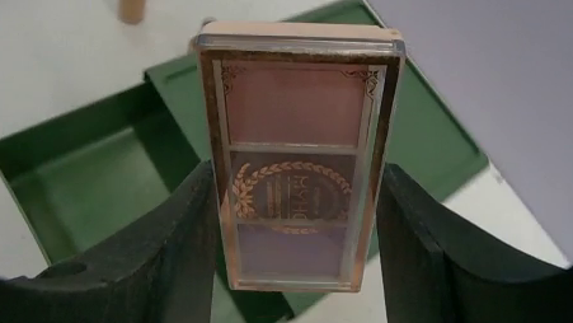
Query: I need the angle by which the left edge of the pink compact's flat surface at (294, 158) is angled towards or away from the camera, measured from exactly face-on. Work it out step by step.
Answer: Normal (right, down, forward): x=-0.06, y=0.68, z=-0.73
Result: Away from the camera by 4°.
